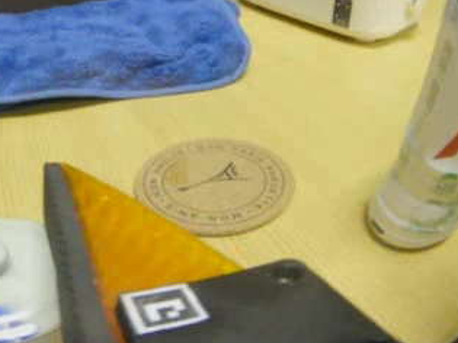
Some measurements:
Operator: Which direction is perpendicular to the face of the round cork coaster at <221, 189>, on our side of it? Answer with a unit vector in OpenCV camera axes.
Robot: [0.07, -0.76, -0.65]
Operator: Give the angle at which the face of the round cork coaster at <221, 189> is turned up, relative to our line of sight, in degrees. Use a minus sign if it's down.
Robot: 47
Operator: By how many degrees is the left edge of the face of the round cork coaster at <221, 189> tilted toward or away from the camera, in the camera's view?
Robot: Toward by 6 degrees.
